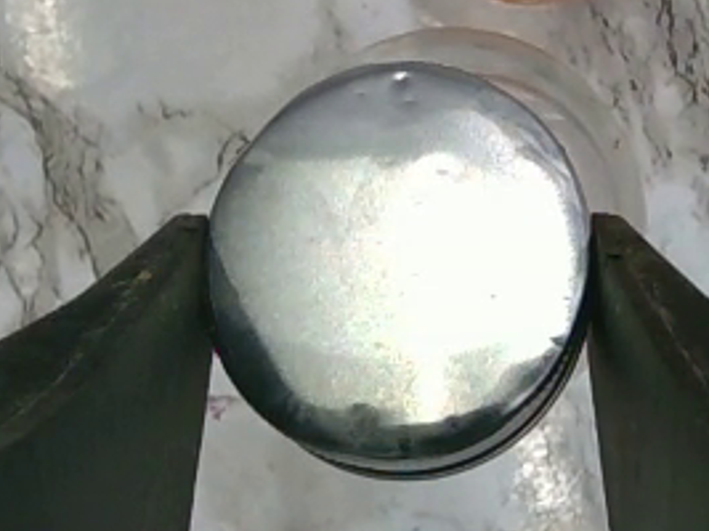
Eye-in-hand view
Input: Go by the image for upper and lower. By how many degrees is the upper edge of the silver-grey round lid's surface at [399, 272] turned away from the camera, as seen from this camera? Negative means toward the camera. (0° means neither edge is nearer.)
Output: 8
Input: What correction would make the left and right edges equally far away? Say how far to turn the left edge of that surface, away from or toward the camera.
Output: Turn it 6° toward the camera.
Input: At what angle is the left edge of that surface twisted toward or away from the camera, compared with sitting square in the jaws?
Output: 3° away.
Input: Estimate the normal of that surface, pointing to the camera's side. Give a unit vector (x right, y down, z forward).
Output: x=-0.14, y=-0.14, z=-0.98
